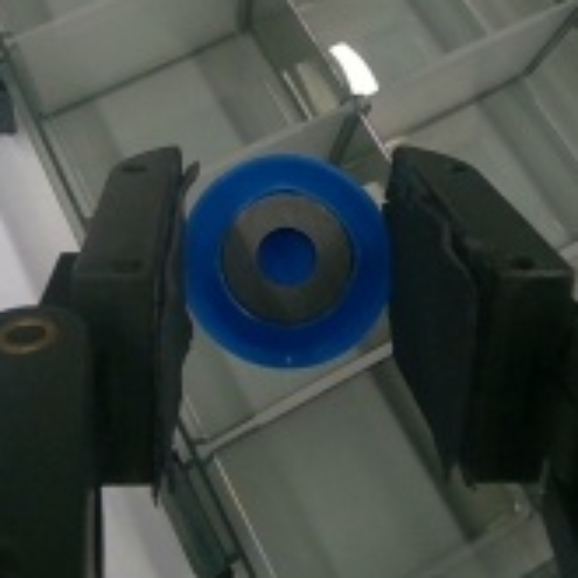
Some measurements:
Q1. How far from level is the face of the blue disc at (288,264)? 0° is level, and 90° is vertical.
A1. 11 degrees

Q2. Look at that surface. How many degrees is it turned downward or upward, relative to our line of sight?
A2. 2 degrees up

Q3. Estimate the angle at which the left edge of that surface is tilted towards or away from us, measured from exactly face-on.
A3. 2 degrees towards

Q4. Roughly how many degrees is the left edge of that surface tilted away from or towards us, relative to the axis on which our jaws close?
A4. 4 degrees away

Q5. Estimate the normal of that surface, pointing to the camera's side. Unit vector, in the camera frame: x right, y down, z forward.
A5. (0.03, 0.00, -1.00)

